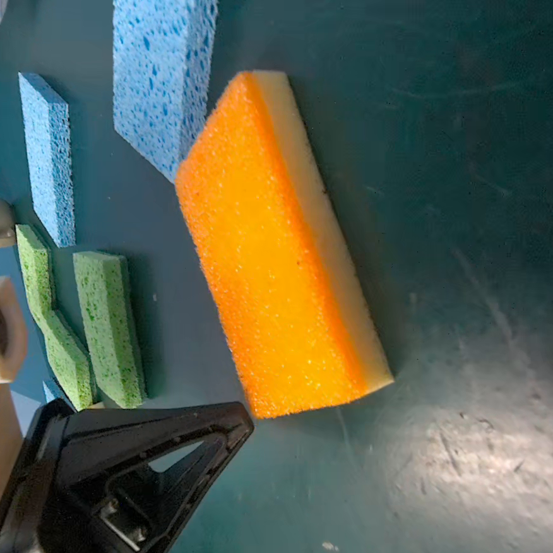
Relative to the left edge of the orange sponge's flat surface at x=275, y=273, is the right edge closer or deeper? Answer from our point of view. closer
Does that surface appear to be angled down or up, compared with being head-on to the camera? down
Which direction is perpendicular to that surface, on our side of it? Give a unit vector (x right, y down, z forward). (-0.75, 0.17, -0.64)
